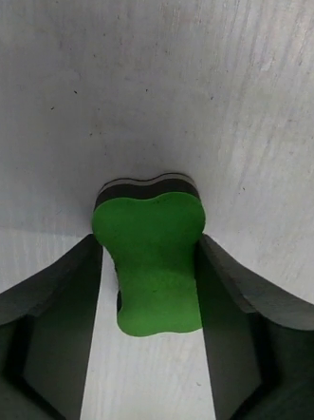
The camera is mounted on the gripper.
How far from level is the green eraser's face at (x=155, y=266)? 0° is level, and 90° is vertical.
7 deg

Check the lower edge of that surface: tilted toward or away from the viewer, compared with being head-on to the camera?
away

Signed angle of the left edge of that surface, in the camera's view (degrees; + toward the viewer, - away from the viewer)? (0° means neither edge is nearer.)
3

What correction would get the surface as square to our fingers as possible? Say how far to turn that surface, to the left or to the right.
turn it 3 deg left

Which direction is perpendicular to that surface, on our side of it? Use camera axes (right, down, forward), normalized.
x=0.05, y=0.46, z=-0.89

